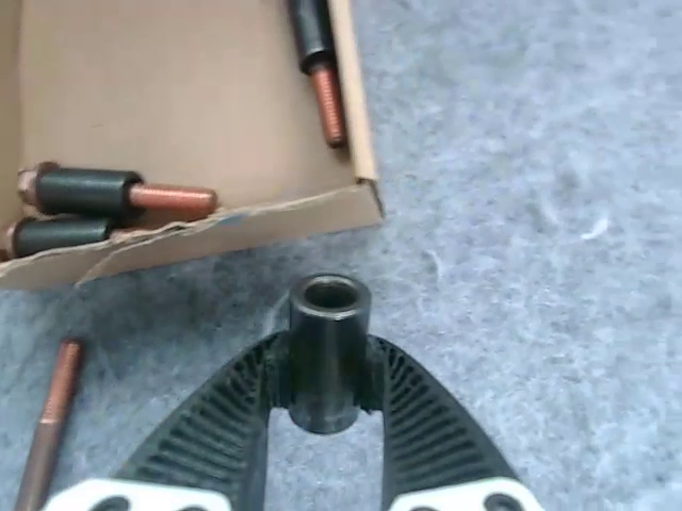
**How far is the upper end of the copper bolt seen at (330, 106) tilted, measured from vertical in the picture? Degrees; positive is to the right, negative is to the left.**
-11

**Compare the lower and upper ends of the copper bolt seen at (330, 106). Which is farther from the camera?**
Upper.

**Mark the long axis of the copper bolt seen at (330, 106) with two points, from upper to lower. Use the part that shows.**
(321, 63) and (338, 147)

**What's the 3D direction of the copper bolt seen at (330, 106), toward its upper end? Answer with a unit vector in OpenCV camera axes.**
(-0.19, -0.97, 0.14)

